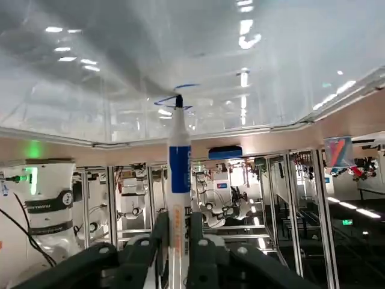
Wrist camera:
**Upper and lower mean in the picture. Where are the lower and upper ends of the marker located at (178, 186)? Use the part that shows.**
(178, 288) and (179, 95)

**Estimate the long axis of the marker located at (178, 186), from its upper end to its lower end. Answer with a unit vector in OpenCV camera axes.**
[-0.01, 1.00, 0.05]

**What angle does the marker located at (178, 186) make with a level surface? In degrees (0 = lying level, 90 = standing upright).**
81 degrees

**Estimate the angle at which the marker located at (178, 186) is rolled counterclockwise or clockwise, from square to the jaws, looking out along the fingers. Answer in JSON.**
{"direction": "clockwise", "degrees": 1}

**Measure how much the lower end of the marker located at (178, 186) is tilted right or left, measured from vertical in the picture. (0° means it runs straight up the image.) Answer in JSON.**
{"direction": "none", "degrees": 0}

